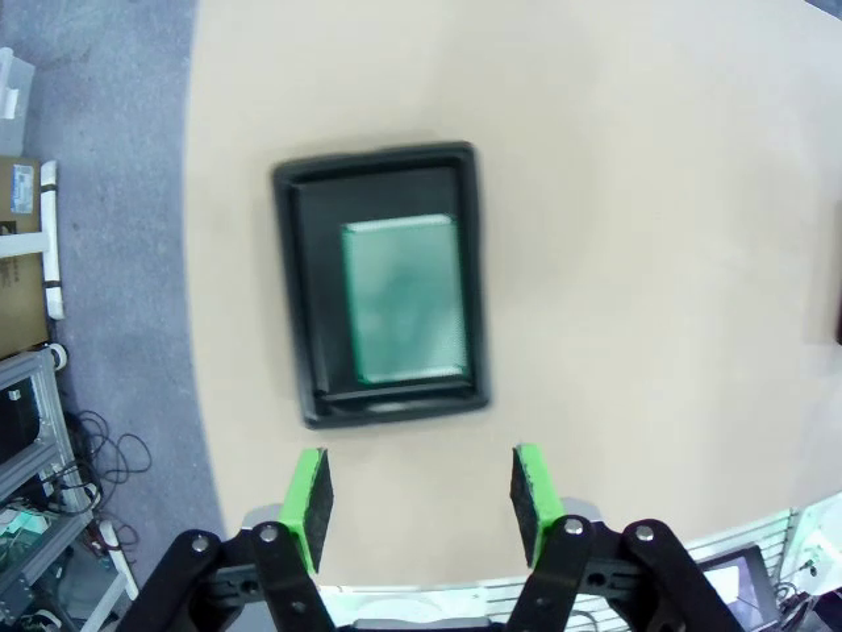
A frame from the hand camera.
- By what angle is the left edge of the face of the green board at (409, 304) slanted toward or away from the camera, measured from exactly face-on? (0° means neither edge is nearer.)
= toward by 1 degree
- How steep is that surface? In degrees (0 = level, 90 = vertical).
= 1 degree
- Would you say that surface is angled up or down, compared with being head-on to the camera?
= down
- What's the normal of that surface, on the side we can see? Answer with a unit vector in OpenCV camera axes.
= [0.05, 0.21, -0.98]
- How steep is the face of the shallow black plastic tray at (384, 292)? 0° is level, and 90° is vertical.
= 1 degree
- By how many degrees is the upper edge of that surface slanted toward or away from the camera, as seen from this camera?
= toward by 9 degrees
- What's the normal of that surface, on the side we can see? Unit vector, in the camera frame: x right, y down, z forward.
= [0.05, 0.21, -0.98]
